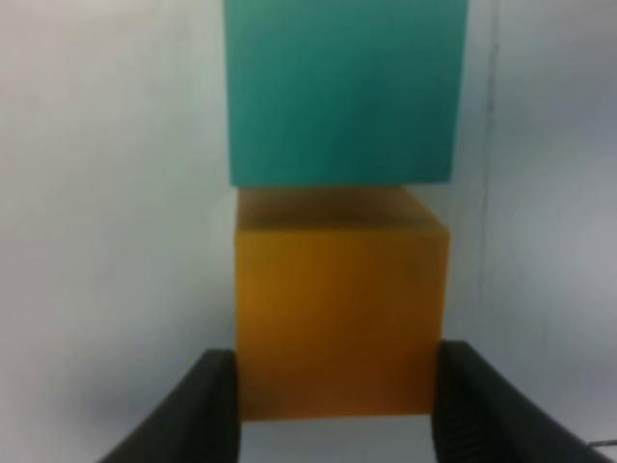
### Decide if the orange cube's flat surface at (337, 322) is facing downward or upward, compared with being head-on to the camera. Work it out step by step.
Normal (right, down, forward): [0.08, 0.28, -0.96]
Result: down

